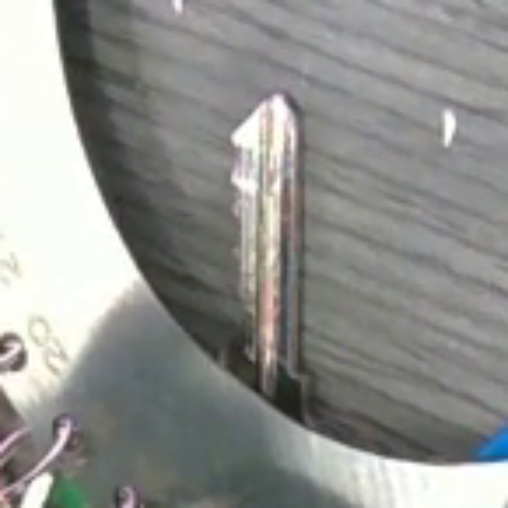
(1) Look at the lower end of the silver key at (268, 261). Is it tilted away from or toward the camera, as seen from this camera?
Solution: away from the camera
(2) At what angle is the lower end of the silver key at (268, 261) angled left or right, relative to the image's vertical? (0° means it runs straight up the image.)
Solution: right by 1°
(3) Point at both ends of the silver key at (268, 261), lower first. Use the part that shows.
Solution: (272, 415) and (264, 96)
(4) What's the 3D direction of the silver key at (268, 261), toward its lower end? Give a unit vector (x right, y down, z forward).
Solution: (0.02, 0.99, 0.15)
